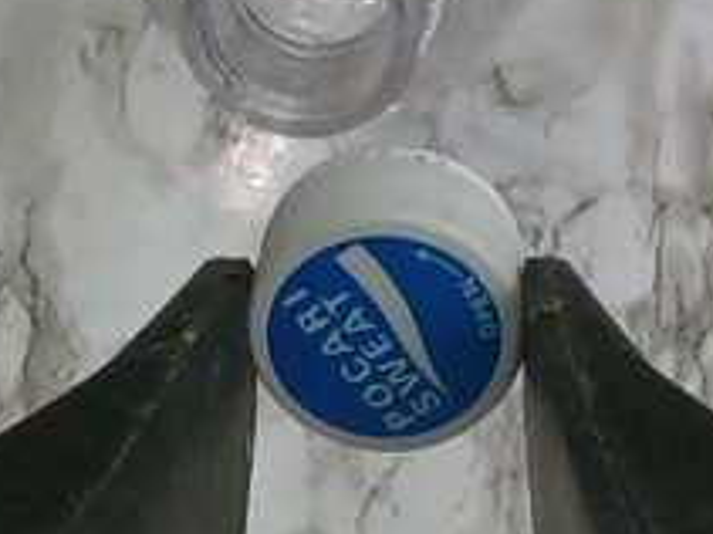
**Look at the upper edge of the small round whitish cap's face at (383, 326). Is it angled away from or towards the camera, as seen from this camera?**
towards

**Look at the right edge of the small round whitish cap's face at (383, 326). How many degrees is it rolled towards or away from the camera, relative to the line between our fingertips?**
0 degrees

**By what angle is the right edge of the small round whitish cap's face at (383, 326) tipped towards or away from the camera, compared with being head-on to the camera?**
2 degrees towards

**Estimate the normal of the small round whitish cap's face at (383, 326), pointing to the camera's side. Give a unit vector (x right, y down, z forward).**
(-0.05, 0.49, -0.87)

